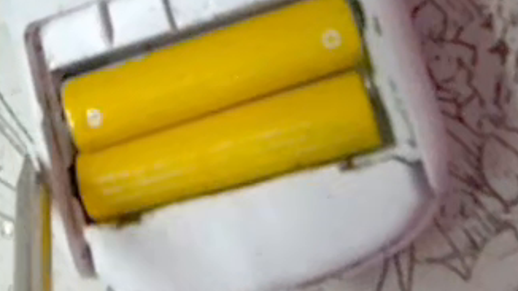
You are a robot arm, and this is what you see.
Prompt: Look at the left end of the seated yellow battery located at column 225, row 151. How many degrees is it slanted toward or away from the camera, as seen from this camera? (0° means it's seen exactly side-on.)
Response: Away by 7°

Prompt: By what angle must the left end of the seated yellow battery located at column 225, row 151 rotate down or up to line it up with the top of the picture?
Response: Turn it up by 18°

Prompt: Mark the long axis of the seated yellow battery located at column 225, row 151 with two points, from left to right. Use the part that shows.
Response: column 79, row 197 and column 375, row 102

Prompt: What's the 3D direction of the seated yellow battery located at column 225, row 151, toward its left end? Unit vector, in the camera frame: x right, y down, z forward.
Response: (-0.95, 0.30, 0.09)

